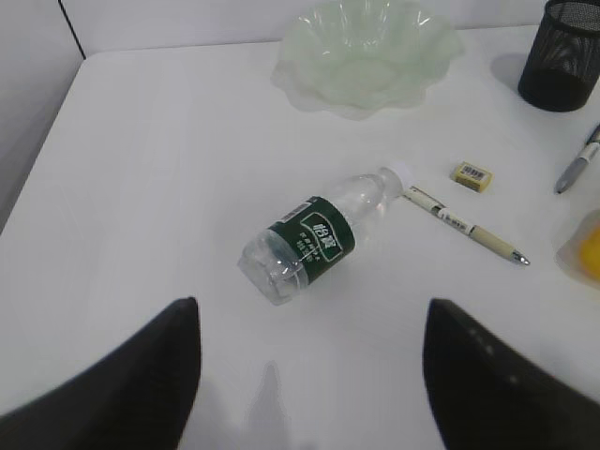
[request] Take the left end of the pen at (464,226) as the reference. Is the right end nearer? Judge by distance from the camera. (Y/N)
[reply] Y
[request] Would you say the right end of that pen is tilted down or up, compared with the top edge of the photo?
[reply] Down.
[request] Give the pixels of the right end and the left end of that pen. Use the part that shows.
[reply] (529,266) and (406,190)
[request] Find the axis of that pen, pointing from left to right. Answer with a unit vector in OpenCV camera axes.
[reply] x=0.70, y=0.54, z=-0.47
